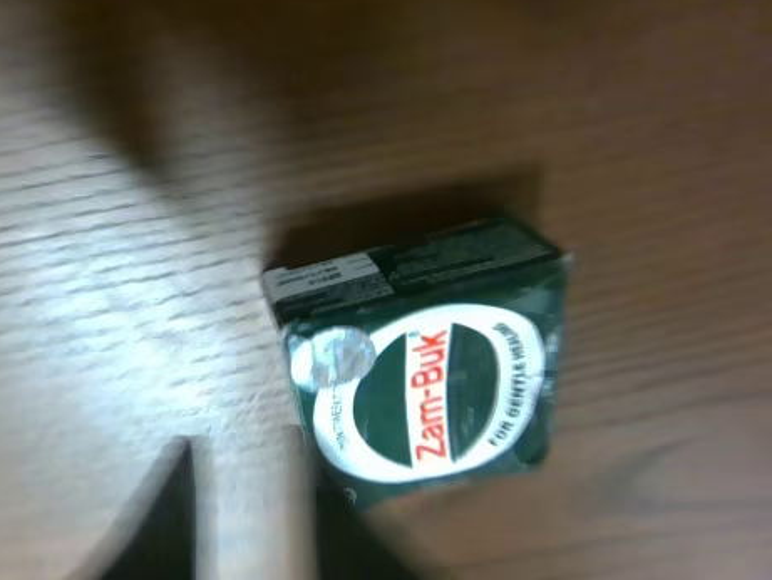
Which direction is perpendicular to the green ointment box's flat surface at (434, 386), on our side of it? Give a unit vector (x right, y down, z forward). x=0.37, y=0.50, z=-0.78
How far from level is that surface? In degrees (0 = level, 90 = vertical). 1 degree
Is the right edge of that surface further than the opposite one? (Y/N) Y
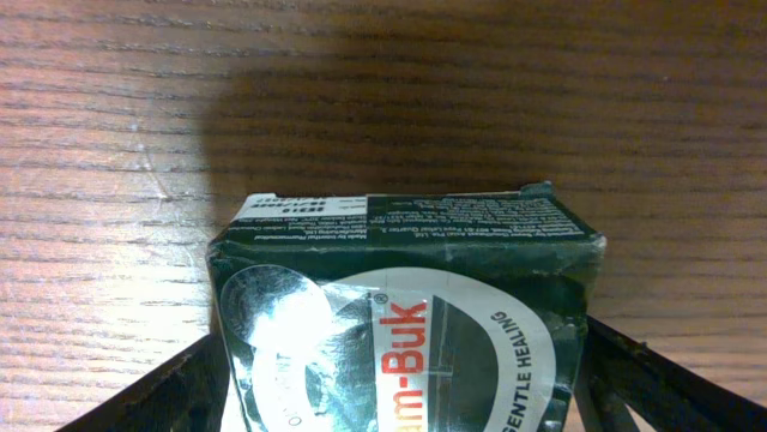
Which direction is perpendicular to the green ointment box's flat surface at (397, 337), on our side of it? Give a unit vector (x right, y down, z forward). x=0.03, y=0.41, z=-0.91
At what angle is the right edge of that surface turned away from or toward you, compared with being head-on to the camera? Away by 4 degrees
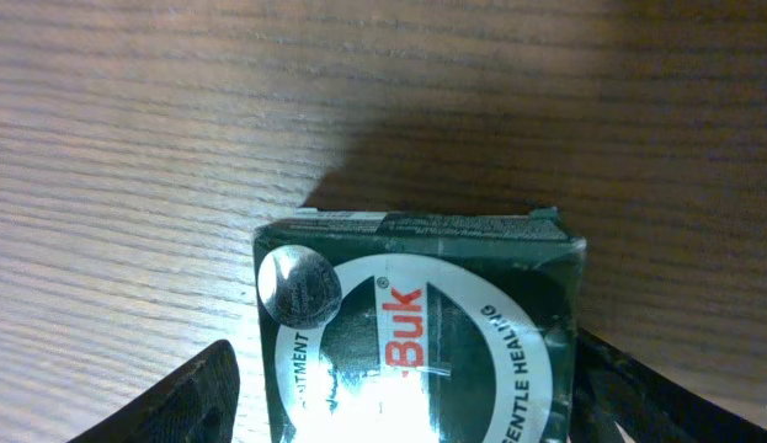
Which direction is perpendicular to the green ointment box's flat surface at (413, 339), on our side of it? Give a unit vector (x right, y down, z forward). x=-0.17, y=0.21, z=-0.96
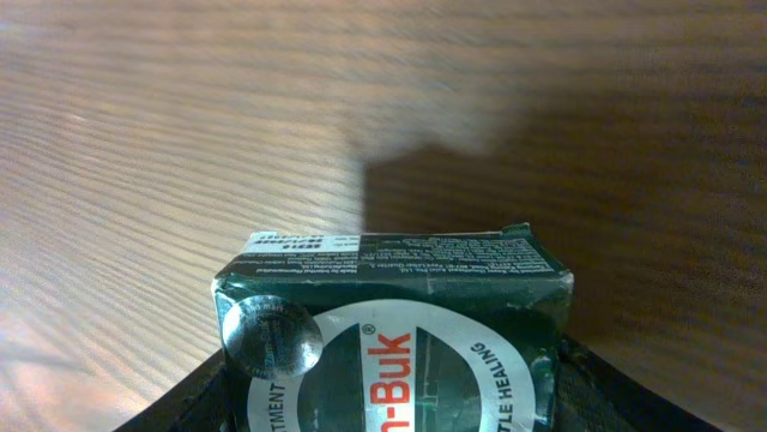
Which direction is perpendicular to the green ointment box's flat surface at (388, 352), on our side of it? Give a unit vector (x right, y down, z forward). x=-0.01, y=0.25, z=-0.97
